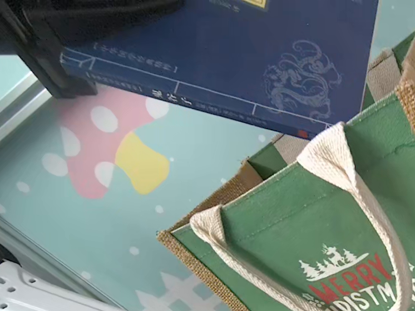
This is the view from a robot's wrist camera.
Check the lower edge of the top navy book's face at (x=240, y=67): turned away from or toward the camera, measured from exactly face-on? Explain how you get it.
Normal (right, down, forward): (-0.24, -0.45, -0.86)
Result: toward the camera
